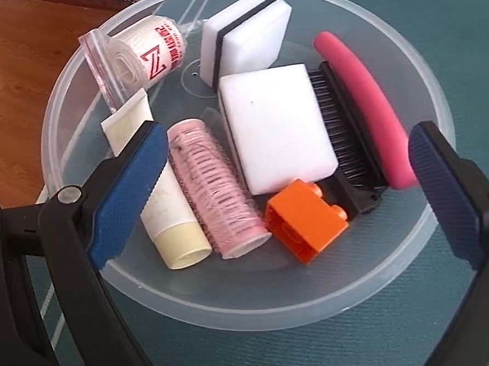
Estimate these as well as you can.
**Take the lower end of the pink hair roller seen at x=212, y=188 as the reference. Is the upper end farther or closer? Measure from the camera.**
Farther.

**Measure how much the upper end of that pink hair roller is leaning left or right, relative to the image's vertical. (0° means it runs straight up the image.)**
Left by 27°.

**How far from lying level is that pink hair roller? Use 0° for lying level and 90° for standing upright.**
3°.

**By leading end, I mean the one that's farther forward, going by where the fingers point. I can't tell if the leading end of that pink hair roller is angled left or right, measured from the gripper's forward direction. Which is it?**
Left.

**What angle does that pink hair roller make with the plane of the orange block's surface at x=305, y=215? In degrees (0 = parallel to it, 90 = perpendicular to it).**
2°.

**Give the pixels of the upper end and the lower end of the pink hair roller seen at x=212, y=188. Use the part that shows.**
x=181, y=121 and x=247, y=253

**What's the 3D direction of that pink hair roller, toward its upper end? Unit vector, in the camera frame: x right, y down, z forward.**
[-0.45, -0.84, 0.31]

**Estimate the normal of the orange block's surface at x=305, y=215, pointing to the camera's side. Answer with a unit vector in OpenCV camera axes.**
[0.00, -0.38, -0.93]

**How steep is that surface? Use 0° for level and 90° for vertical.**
1°.

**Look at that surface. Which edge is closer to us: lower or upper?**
Lower.

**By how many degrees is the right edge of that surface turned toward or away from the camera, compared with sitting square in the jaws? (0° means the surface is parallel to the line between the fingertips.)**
Away by 5°.

